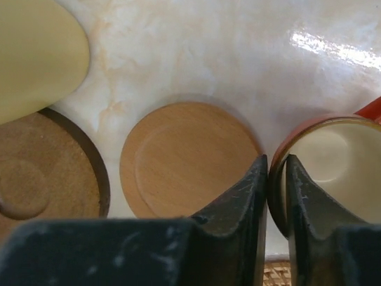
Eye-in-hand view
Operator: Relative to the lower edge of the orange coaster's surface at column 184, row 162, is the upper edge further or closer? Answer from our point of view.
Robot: closer
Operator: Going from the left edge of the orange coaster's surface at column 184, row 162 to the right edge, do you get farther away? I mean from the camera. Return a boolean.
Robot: false
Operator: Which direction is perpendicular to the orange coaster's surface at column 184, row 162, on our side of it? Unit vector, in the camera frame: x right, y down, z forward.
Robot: (-0.33, 0.24, -0.92)
